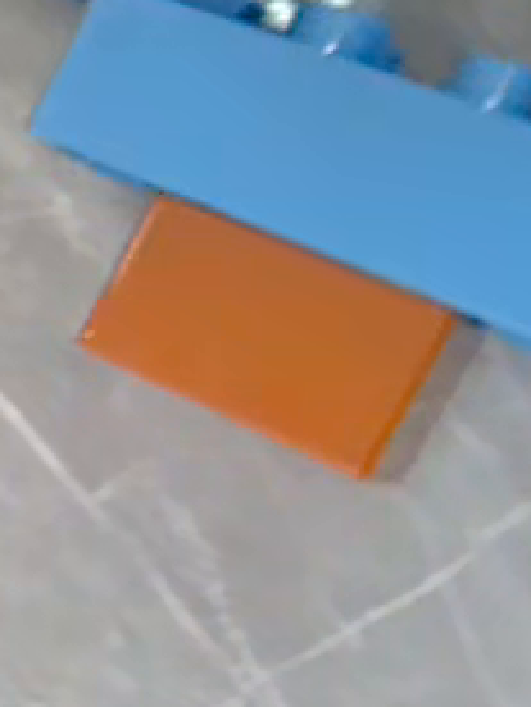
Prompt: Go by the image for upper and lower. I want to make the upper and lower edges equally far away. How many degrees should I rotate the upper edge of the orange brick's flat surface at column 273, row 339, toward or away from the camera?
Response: turn it toward the camera by 6 deg

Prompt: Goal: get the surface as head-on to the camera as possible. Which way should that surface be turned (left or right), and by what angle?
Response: turn it right by 7 deg

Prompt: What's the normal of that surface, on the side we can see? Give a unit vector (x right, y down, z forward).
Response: x=-0.12, y=-0.10, z=-0.99

